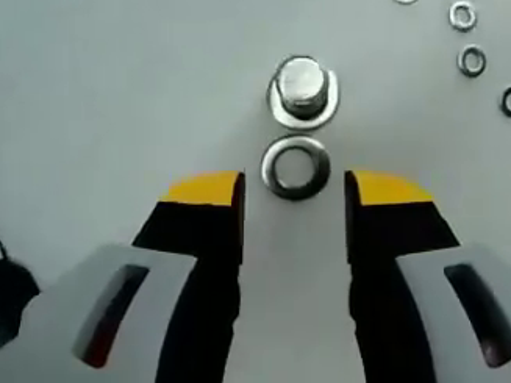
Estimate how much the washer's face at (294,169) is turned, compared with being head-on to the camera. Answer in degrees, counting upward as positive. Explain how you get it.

Normal (right, down, forward): (-0.17, 0.17, -0.97)
Result: -6

